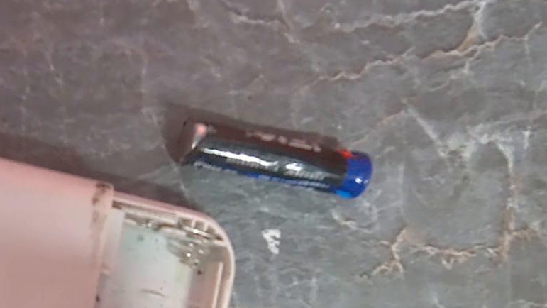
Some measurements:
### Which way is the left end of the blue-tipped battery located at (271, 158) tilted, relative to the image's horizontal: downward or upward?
Up

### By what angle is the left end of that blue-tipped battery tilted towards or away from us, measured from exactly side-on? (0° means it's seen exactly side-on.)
Towards by 26 degrees

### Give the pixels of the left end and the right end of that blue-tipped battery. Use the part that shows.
(181, 139) and (369, 179)

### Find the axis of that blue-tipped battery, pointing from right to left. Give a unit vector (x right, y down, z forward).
[-0.87, -0.22, -0.43]

